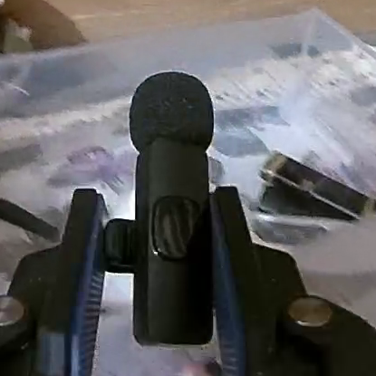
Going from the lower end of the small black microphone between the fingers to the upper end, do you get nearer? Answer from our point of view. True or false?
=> False.
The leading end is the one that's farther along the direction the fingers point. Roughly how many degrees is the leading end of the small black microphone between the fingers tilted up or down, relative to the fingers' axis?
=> 41 deg up.
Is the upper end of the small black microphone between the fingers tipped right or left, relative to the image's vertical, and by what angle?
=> 1 deg right.
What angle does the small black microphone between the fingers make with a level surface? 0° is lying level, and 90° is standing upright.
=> 22 deg.
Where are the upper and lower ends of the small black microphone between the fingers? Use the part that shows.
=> (174, 72) and (170, 345)
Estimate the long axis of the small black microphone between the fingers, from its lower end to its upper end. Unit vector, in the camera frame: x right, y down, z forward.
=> x=0.00, y=-0.93, z=0.36
